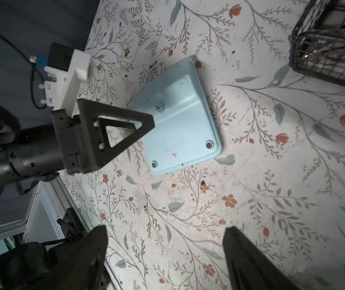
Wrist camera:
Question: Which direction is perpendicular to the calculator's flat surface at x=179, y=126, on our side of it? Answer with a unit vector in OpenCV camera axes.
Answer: x=-0.44, y=0.16, z=-0.88

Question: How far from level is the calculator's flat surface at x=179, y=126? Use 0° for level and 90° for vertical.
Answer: 11 degrees

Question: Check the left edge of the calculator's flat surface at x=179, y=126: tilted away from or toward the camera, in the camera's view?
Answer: away

